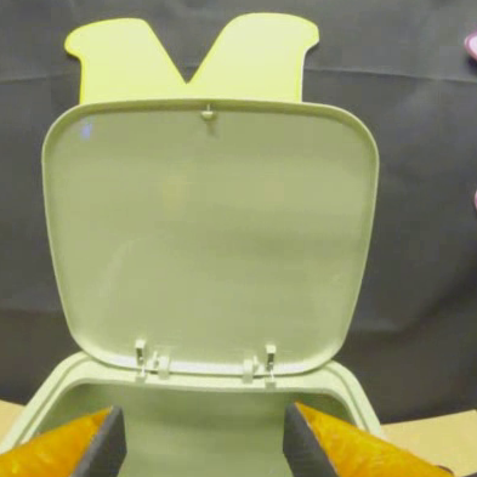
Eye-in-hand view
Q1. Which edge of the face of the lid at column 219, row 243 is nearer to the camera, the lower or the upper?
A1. the upper edge

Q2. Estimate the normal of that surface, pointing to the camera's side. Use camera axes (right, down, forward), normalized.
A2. [0.03, 0.34, -0.94]

